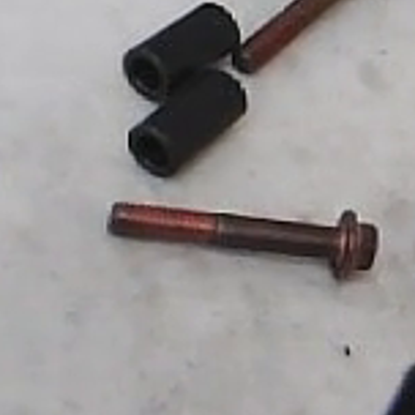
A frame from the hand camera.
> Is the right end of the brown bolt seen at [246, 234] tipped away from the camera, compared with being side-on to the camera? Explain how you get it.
Ends: right [377, 250]; left [108, 217]
Axis, left to right (right, down, forward): (0.98, 0.14, 0.12)
Result: yes
